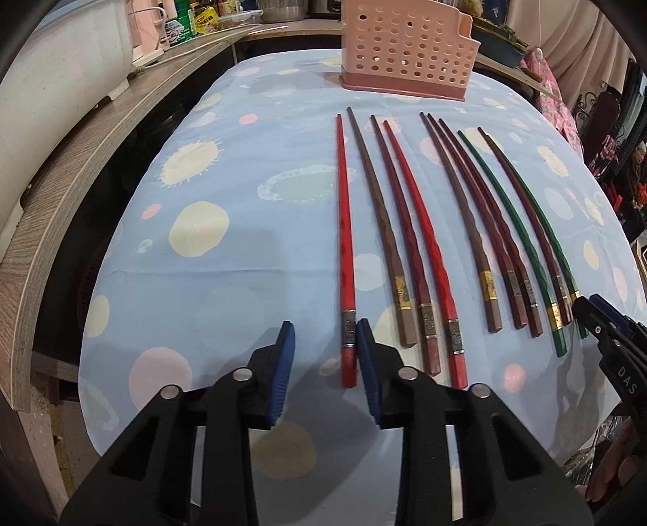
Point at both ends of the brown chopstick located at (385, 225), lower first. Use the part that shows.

(410, 347) and (348, 107)

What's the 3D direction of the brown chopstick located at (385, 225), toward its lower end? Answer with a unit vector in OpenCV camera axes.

x=0.07, y=0.88, z=-0.47

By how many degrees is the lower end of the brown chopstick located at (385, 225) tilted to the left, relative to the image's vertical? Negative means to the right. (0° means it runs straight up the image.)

-14

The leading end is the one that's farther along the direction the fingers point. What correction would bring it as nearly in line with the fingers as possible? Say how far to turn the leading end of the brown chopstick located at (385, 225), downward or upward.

turn it downward by 46 deg

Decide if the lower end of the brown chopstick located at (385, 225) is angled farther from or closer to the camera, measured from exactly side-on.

closer to the camera

